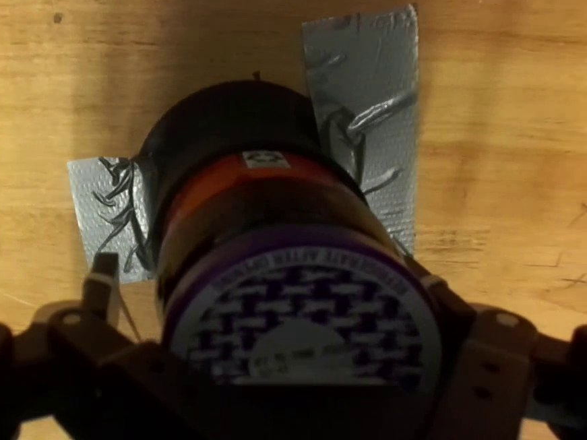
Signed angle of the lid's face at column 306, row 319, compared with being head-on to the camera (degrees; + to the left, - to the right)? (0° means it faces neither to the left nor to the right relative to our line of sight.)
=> -15
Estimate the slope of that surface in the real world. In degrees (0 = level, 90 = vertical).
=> 3°
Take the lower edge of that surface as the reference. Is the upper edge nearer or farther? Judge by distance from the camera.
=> Nearer
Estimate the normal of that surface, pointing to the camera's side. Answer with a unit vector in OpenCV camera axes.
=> x=0.21, y=0.32, z=-0.92
